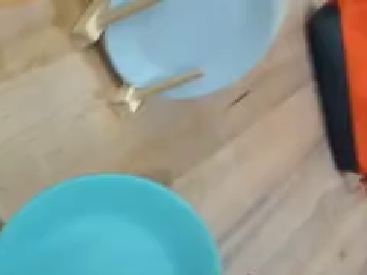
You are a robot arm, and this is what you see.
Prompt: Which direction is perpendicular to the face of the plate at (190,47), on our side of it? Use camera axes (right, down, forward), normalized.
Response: (-0.12, 0.54, -0.83)

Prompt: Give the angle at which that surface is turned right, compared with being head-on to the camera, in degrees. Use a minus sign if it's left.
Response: -7

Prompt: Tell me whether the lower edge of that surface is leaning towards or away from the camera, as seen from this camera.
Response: Away.

